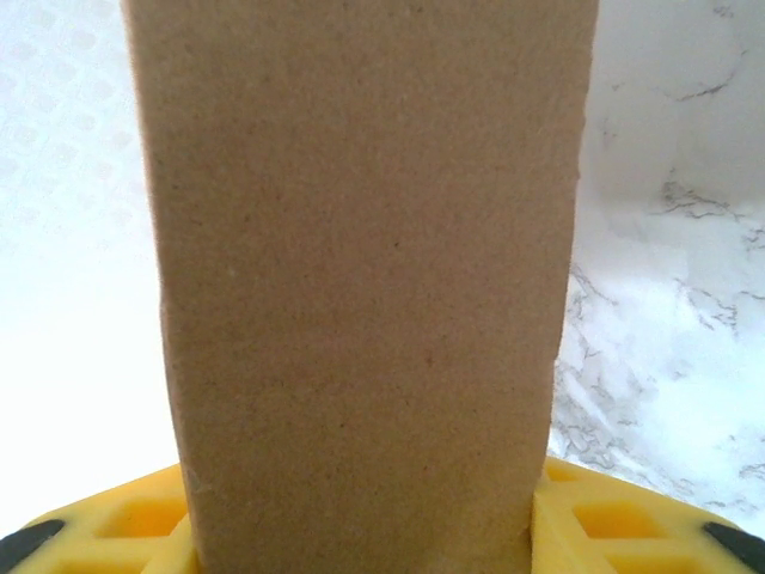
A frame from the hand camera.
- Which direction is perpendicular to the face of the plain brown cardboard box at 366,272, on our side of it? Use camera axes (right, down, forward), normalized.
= [0.17, 0.23, -0.96]
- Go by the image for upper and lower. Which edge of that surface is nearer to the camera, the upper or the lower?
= Upper.
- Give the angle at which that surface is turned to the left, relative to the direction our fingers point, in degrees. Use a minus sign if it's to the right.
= -11
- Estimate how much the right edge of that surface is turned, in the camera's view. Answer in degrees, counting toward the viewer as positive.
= -8
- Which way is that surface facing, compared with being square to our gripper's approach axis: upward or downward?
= Up.
